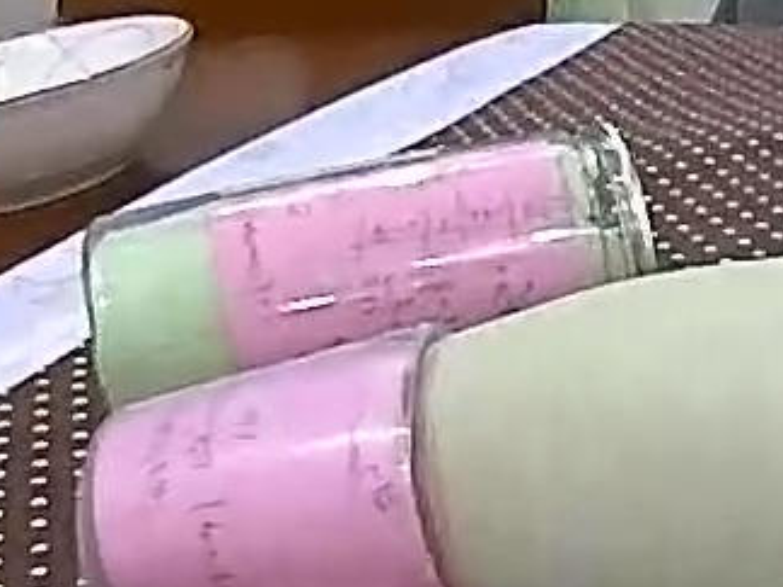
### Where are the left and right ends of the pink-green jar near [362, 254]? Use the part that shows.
[83, 325] and [644, 193]

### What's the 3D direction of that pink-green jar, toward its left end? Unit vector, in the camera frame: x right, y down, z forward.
(-0.97, 0.22, -0.09)

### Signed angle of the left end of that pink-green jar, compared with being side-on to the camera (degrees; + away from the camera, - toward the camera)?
-4

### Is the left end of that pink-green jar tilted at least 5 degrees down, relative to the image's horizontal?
Yes.

